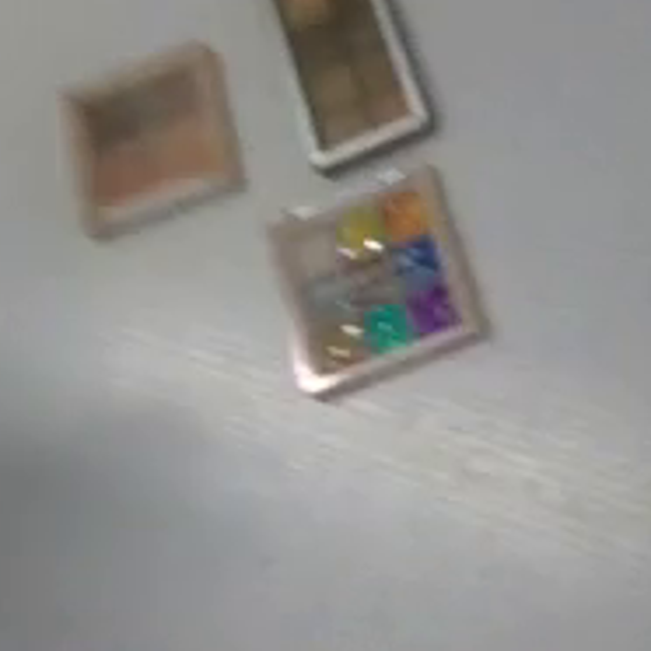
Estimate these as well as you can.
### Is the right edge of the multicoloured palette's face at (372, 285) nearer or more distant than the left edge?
nearer

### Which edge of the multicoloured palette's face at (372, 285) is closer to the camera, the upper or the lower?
lower

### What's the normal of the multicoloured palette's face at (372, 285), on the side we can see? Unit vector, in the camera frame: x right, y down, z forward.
x=-0.35, y=-0.19, z=-0.92

